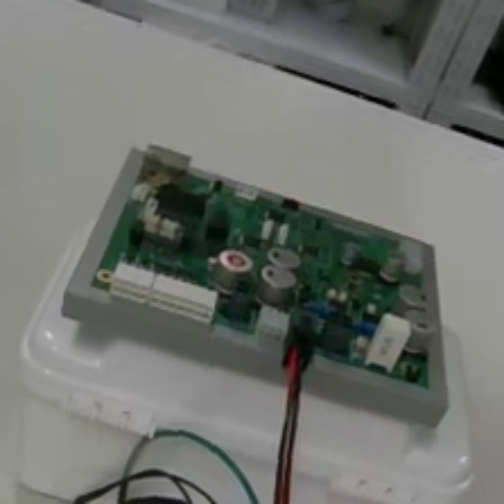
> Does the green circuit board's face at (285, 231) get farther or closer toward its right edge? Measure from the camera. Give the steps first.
Normal (right, down, forward): (0.27, -0.82, -0.50)
Result: farther
